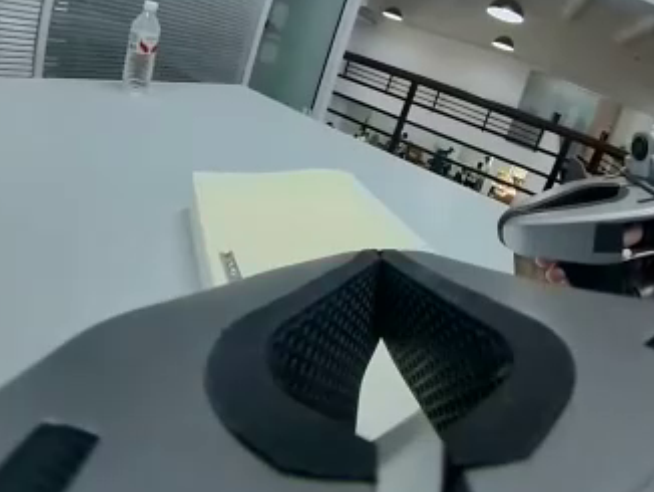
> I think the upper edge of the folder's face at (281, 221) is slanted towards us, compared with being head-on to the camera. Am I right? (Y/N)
N
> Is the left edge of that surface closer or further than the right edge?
closer
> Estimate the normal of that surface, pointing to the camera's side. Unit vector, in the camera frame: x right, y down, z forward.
x=0.24, y=-0.76, z=-0.60
